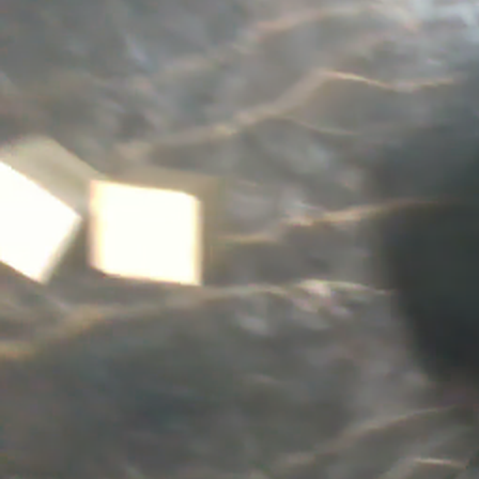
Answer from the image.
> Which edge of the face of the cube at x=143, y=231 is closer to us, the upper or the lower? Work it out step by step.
Normal (right, down, forward): (-0.30, 0.27, -0.92)
Result: Upper.
